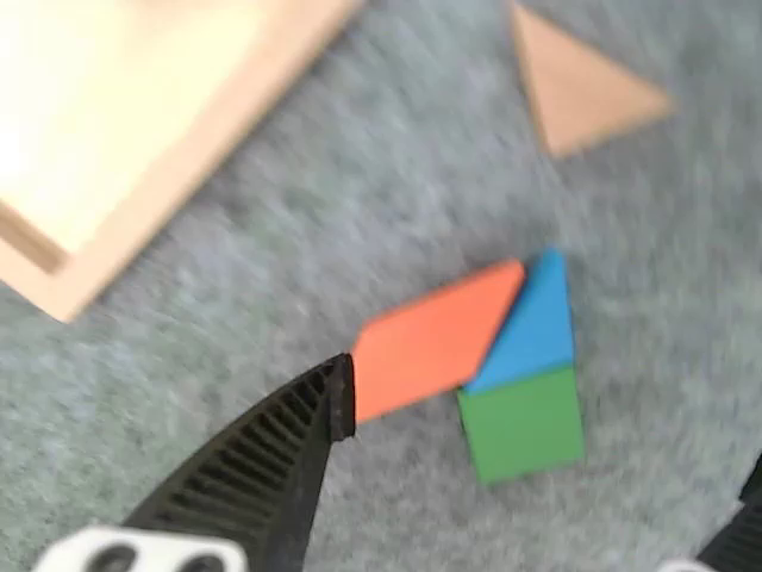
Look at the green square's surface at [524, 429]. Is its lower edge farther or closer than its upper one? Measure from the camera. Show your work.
Normal (right, down, forward): x=0.08, y=0.37, z=-0.92
Result: farther
